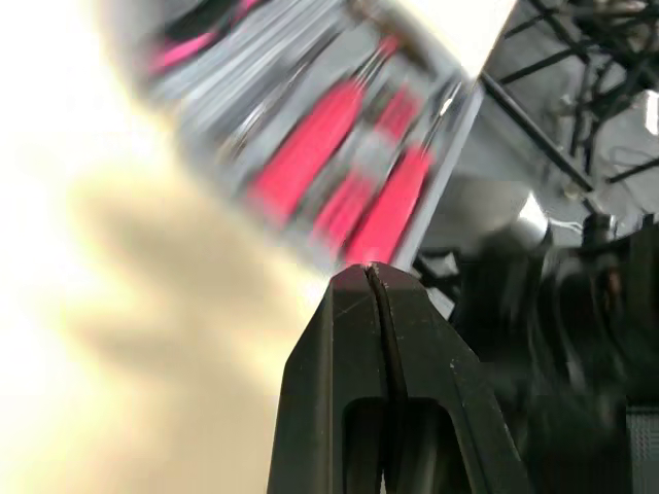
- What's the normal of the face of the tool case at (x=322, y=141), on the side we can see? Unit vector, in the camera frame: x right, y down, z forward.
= [0.49, -0.29, -0.82]
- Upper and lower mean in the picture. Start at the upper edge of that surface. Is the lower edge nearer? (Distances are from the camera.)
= Yes.
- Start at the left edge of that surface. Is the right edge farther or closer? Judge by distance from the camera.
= Farther.
